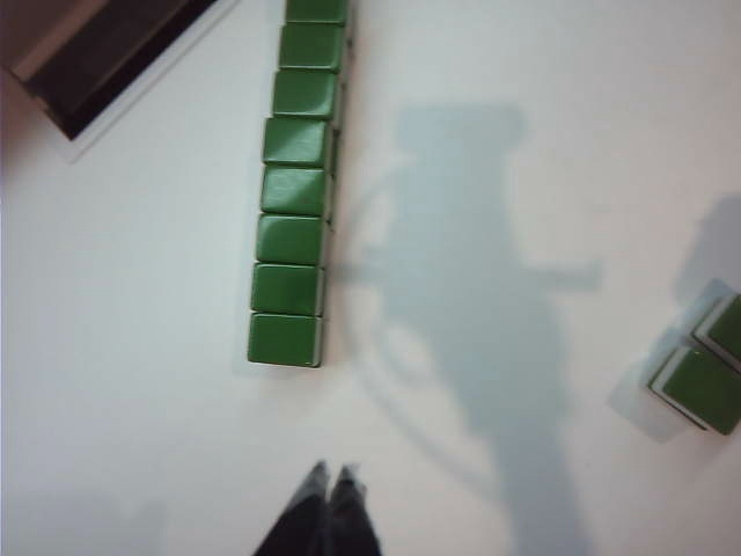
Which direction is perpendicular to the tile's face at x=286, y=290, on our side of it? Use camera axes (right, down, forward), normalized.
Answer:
(-0.11, -0.11, -0.99)
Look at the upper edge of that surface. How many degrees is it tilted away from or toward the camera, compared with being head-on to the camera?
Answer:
away by 5 degrees
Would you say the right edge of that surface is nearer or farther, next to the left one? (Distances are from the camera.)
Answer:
nearer
